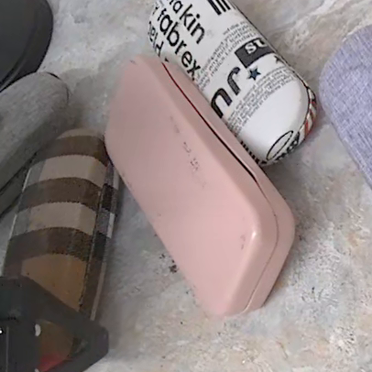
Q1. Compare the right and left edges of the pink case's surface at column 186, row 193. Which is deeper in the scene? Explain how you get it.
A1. Normal (right, down, forward): [-0.82, -0.09, -0.57]
Result: Left

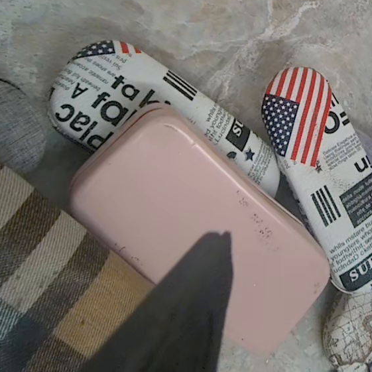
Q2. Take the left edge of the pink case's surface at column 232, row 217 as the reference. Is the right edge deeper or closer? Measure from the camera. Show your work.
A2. Normal (right, down, forward): [0.21, 0.35, -0.91]
Result: Deeper

